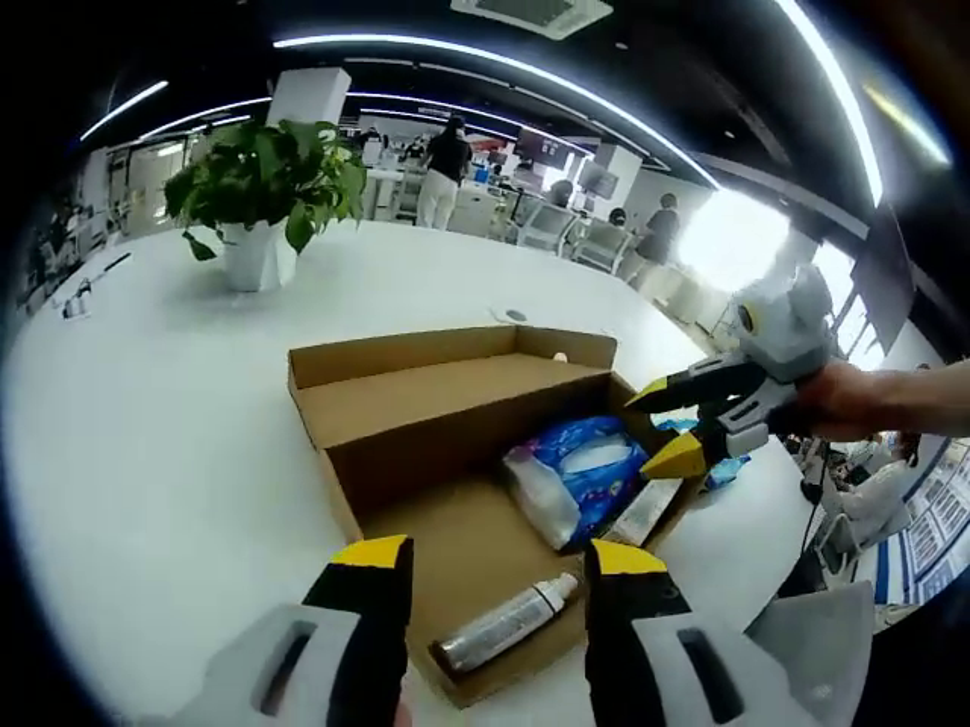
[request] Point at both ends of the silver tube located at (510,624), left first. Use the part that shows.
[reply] (440,663) and (576,578)
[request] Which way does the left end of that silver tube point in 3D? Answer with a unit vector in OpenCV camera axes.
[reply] x=-0.81, y=0.09, z=-0.59
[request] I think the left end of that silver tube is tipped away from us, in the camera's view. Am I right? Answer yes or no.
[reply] No
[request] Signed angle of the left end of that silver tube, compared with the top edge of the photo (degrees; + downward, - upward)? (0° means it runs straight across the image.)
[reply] 32
